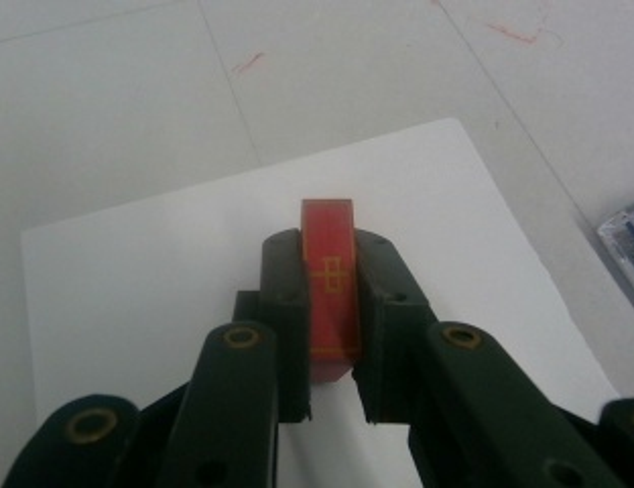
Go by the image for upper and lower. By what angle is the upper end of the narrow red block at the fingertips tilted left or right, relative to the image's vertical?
left by 4 degrees
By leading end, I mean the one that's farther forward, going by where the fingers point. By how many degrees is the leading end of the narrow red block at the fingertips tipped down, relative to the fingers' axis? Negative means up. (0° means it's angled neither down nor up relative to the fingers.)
-47
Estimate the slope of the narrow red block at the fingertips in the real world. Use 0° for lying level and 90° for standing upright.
2 degrees
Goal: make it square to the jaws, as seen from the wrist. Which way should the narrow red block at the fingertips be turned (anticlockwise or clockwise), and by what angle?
turn it clockwise by 1 degree
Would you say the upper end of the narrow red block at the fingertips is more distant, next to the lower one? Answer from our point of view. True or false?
true
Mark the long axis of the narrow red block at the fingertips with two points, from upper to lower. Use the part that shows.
x=326, y=199 and x=338, y=381
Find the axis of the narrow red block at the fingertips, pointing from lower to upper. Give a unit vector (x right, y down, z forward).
[-0.05, -0.91, 0.42]
